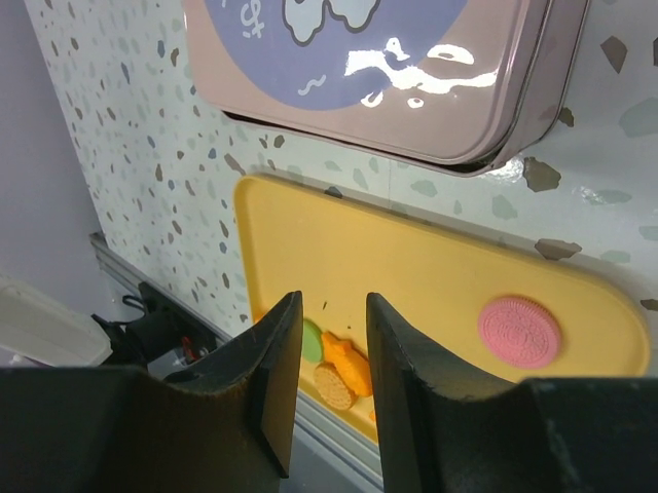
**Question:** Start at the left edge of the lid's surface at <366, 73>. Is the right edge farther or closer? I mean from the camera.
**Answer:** closer

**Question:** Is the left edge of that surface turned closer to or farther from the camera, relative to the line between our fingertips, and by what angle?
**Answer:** farther from the camera by 40°

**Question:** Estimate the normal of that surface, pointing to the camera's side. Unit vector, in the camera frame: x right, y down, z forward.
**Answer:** x=-0.66, y=0.31, z=-0.68

